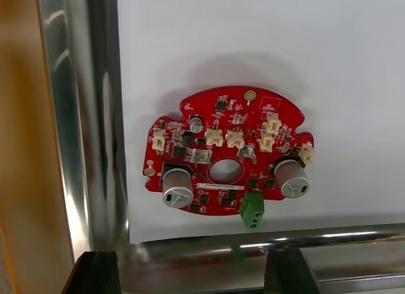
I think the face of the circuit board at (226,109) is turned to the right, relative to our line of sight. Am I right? Yes
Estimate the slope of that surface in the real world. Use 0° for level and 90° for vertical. 10 degrees
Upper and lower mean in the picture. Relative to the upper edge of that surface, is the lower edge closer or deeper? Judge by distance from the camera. Deeper
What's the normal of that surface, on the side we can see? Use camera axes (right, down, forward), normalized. [0.11, 0.62, -0.78]
